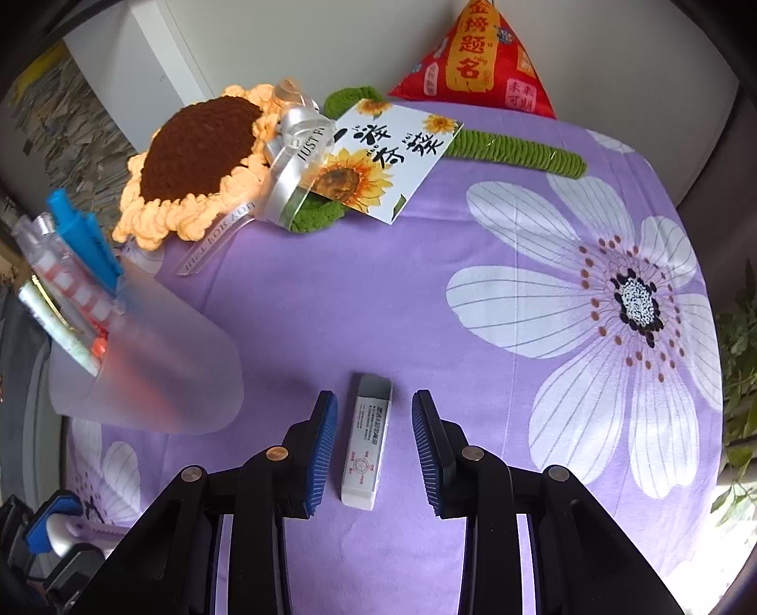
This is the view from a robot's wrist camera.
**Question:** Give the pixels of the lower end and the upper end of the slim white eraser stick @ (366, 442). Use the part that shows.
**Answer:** (355, 508) and (376, 375)

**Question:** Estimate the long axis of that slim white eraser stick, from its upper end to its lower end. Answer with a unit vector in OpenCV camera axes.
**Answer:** [-0.15, 0.91, -0.40]

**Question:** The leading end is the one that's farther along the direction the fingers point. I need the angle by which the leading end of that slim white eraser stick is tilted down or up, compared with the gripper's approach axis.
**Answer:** 55 degrees up

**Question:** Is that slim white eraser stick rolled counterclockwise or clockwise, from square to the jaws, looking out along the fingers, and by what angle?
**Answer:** 10 degrees clockwise

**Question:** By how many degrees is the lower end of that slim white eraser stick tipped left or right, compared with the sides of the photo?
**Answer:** 9 degrees left

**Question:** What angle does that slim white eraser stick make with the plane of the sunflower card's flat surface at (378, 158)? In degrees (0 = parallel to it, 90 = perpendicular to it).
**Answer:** 7 degrees

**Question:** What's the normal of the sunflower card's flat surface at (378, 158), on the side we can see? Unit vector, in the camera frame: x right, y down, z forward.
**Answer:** [-0.09, -0.30, -0.95]

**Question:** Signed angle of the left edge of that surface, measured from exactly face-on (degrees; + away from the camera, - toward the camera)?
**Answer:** 8

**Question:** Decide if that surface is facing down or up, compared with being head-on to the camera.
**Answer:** Up

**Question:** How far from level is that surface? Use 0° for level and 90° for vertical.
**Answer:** 7 degrees

